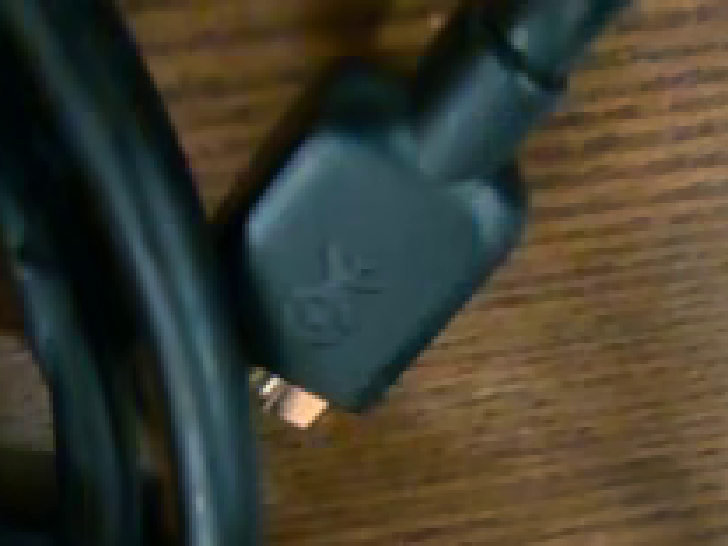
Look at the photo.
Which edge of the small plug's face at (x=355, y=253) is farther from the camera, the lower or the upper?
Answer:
the lower edge
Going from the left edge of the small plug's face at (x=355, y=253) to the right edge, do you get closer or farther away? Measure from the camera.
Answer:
closer
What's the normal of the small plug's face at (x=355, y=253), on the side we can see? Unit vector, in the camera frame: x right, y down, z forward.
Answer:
(-0.14, 0.48, -0.87)
